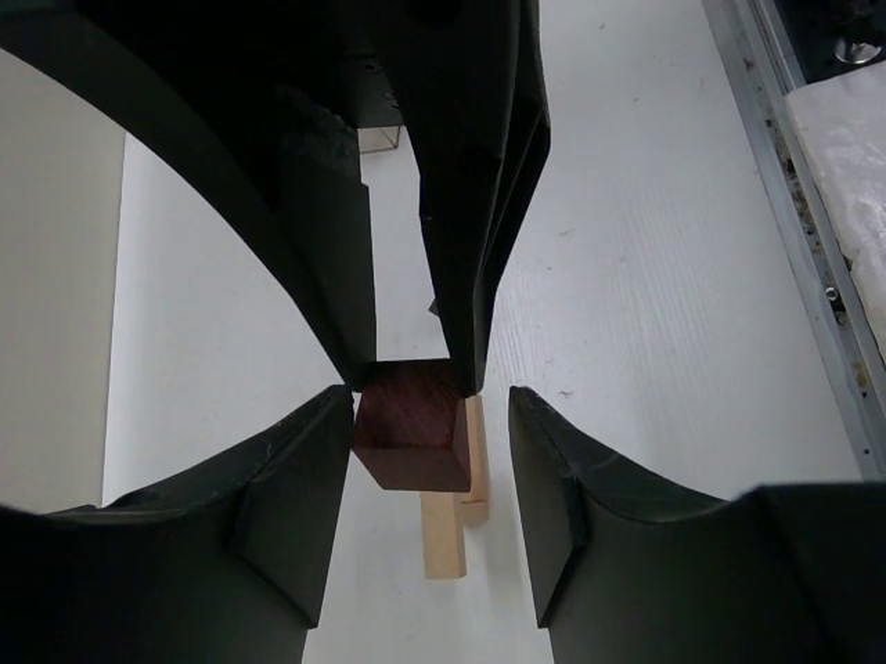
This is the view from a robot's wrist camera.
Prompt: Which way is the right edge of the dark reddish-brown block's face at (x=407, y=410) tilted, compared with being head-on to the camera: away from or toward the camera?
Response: Toward

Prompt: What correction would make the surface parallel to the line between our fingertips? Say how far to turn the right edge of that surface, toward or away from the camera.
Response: Turn it 11 deg away from the camera

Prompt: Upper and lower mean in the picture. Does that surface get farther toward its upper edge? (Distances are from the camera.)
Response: Yes

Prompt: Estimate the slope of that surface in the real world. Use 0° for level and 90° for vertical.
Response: 25 deg

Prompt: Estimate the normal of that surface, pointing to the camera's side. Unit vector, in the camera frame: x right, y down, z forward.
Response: x=-0.21, y=-0.62, z=-0.76

